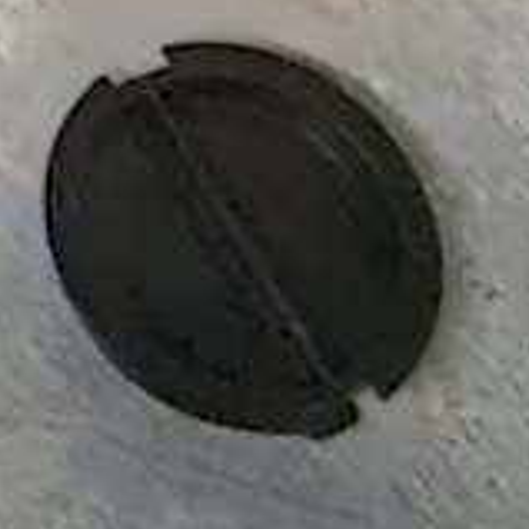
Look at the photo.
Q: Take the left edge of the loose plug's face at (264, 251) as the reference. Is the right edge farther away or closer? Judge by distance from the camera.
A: Farther away
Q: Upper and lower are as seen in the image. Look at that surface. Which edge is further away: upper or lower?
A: Upper
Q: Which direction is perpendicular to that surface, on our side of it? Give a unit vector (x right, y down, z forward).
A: (0.21, -0.29, -0.93)
